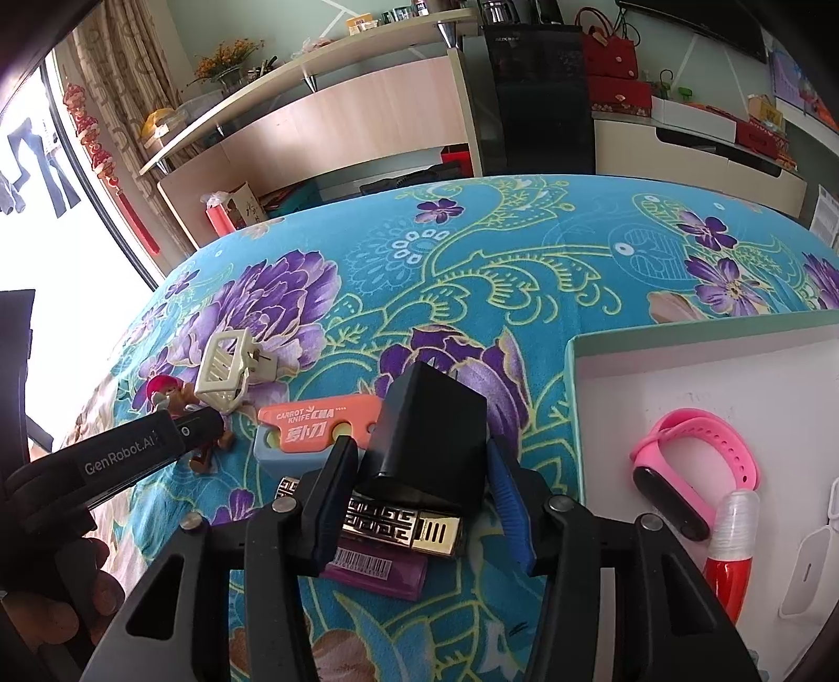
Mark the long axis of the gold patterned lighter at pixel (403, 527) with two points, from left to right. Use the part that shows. (346, 511) and (460, 540)
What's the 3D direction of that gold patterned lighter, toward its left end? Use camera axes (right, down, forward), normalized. x=-0.95, y=-0.08, z=0.30
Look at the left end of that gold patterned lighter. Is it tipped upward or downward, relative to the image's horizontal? Up.
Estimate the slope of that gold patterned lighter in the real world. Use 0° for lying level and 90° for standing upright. 3 degrees.
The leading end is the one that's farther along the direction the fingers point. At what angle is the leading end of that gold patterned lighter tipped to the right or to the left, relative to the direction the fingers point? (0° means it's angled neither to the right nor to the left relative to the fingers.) 72 degrees left.
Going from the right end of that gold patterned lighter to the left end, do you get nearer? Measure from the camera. No.
